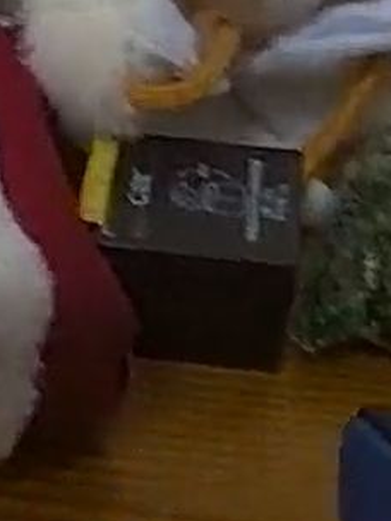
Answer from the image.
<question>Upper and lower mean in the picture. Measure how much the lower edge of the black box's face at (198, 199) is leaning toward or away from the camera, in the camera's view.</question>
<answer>43 deg toward</answer>
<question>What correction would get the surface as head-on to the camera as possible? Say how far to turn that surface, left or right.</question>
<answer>turn it 7 deg left</answer>
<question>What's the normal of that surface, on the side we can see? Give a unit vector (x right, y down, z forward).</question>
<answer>x=0.09, y=-0.65, z=-0.76</answer>
